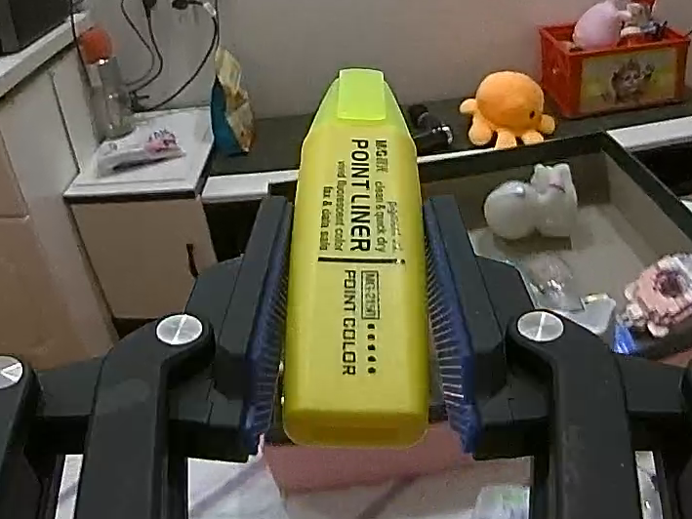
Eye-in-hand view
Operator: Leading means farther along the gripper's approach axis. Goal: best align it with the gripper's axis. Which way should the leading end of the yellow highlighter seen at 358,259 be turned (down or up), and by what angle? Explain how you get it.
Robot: Ends: upper 362,68; lower 353,446
Axis, lower to upper (right, down, forward): x=0.03, y=-0.79, z=0.61
Fingers: x=0.00, y=-0.57, z=0.82
Result: Turn it 18 degrees down
